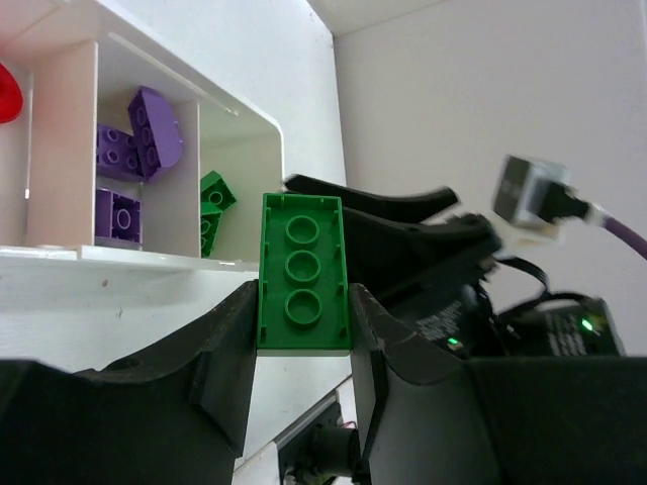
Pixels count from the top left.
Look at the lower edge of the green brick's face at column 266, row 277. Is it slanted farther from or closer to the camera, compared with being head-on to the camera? closer
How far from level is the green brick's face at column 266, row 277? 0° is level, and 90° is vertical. 61 deg
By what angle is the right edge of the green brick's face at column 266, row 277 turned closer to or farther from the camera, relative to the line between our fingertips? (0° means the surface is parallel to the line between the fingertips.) farther by 7 deg
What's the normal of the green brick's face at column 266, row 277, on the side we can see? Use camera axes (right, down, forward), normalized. x=0.11, y=-0.54, z=-0.83
